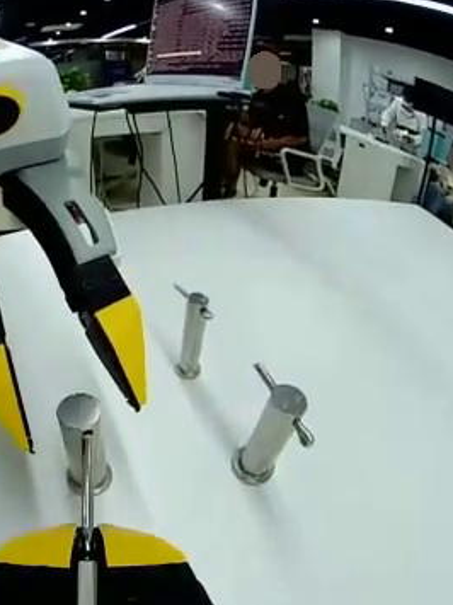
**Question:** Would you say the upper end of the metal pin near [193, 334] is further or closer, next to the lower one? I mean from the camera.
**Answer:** Closer.

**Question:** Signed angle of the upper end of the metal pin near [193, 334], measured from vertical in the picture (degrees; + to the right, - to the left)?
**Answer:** 9

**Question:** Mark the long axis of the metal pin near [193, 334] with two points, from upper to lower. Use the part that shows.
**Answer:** [200, 289] and [185, 379]

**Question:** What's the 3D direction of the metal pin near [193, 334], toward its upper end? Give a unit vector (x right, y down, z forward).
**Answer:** (0.18, -0.80, -0.57)

